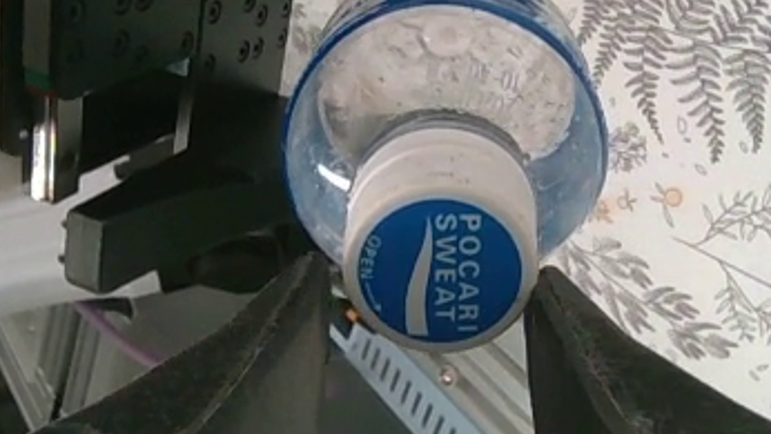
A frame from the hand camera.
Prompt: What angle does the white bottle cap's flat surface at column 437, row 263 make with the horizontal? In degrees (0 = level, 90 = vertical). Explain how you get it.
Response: Normal (right, down, forward): [-0.12, 0.39, -0.91]
Up: [-0.77, 0.05, -0.64]
Result: 46°

